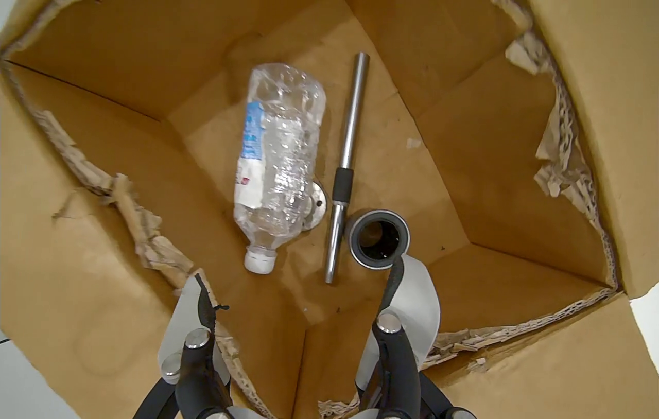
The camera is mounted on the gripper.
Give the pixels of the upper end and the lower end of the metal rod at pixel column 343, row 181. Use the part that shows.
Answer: column 361, row 52 and column 327, row 283
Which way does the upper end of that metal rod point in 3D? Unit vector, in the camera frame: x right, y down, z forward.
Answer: (0.15, -0.99, -0.05)
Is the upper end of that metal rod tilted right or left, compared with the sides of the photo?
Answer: Right
